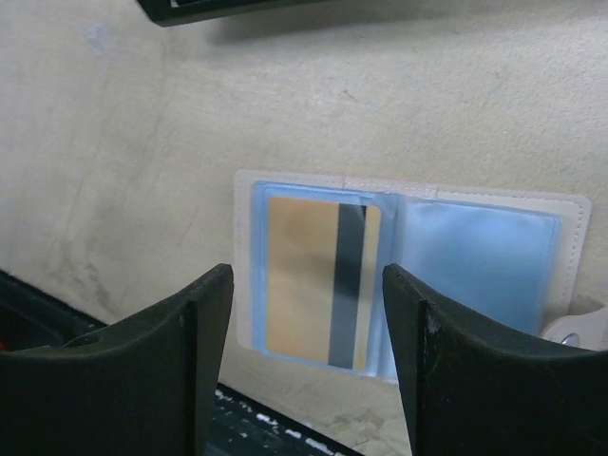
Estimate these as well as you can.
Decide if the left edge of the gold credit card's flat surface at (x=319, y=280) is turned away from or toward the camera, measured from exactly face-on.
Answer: away
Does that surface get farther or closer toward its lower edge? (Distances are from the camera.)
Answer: farther
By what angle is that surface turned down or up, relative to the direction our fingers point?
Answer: up by 37 degrees
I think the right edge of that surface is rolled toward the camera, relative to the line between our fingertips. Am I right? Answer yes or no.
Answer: yes
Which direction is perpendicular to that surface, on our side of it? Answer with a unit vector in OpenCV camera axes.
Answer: [-0.35, 0.22, -0.91]
